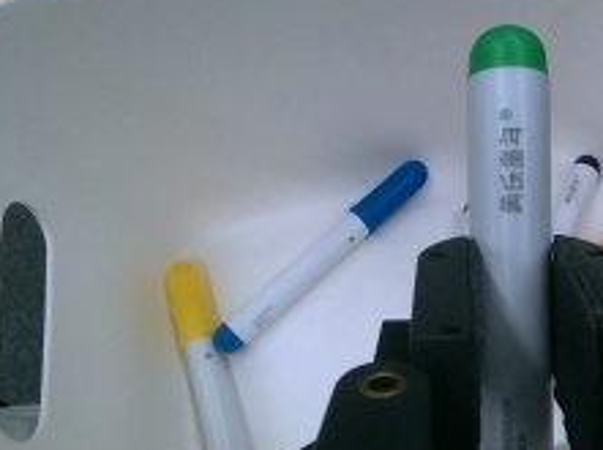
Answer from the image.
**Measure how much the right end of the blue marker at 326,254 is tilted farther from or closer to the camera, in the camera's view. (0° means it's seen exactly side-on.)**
Farther by 4 deg.

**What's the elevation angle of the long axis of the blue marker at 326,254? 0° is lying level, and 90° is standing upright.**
5 deg.

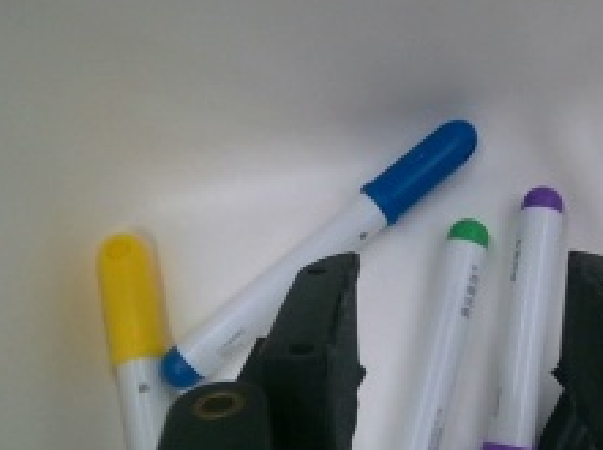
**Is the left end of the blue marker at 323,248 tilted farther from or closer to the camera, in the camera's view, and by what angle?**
0 deg.

